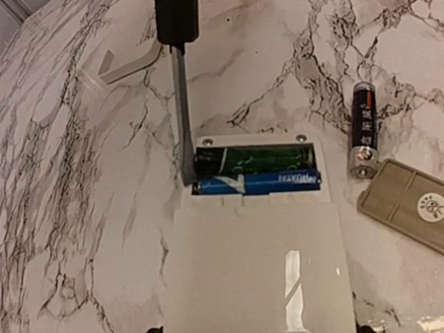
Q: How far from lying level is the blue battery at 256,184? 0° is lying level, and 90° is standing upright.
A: 19°
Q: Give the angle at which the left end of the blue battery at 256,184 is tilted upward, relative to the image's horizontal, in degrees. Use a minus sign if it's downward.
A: -3
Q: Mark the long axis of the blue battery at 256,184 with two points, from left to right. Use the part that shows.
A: 192,187 and 321,180
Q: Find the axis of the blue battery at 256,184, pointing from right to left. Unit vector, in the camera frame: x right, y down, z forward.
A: [-0.99, 0.06, 0.12]
